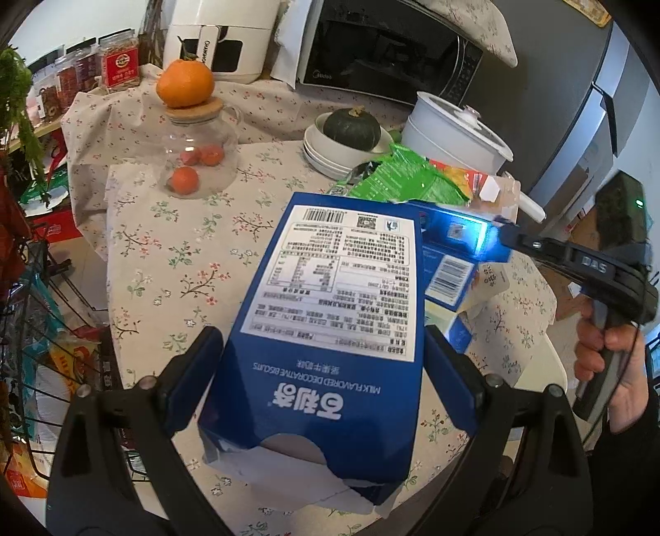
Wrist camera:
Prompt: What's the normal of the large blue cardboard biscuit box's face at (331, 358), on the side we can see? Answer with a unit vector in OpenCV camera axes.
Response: (0.00, -0.63, -0.77)

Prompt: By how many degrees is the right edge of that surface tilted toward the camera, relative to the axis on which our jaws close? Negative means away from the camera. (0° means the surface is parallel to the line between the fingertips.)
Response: 3

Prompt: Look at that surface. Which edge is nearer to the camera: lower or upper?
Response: The lower edge.

